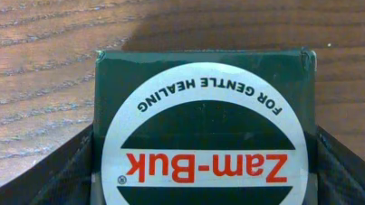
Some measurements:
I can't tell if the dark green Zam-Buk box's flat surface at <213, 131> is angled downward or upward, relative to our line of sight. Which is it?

Down

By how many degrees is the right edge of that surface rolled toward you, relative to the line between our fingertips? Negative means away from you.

-1

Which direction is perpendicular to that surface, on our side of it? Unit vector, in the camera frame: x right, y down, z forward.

x=-0.06, y=0.09, z=-0.99

